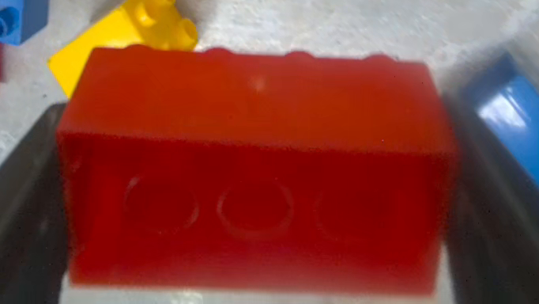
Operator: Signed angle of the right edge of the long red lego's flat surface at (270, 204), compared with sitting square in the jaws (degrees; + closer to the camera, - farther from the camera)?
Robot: 2
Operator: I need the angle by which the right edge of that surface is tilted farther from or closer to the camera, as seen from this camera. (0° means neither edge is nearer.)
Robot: Closer to the camera by 1 deg.
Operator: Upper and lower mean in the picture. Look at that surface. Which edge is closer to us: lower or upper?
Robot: The upper edge.
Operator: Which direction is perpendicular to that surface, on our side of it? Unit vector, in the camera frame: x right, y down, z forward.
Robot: [-0.01, 0.70, -0.71]
